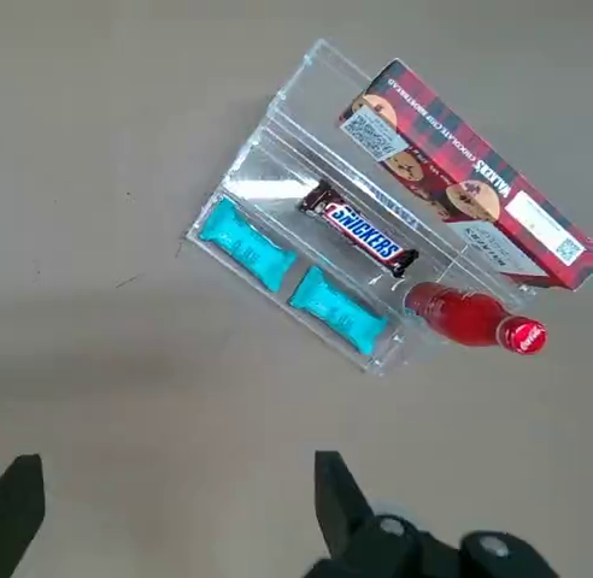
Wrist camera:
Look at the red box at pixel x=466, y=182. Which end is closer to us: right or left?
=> the left end
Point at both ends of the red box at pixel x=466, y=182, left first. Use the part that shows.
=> x=368, y=86 and x=574, y=289
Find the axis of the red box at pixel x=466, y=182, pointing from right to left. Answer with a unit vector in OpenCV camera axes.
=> (-0.71, -0.67, -0.21)
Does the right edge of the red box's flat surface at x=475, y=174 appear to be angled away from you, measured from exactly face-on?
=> yes
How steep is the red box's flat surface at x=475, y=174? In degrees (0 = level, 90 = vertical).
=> 1°
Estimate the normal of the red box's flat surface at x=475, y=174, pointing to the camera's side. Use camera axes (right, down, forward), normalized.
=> (0.17, 0.10, -0.98)
